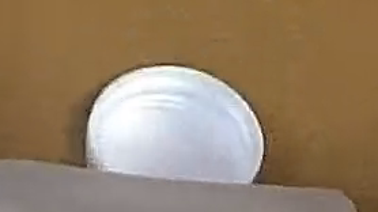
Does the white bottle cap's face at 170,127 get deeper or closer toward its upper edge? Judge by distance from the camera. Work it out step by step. Normal (right, down, forward): [0.08, -0.53, -0.85]
Result: Deeper.
